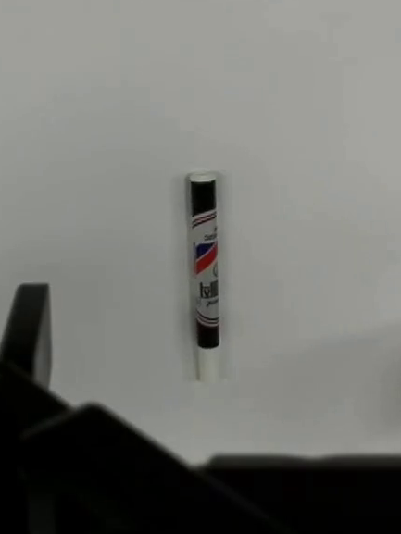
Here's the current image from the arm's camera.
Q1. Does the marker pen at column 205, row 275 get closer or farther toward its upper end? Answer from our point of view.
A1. Closer

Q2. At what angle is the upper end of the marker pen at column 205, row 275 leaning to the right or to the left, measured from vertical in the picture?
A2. Left by 2°

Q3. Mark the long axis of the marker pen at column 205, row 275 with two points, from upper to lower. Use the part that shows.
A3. column 201, row 172 and column 209, row 381

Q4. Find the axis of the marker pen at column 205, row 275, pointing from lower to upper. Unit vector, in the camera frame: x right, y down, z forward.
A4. [-0.03, -0.93, -0.36]

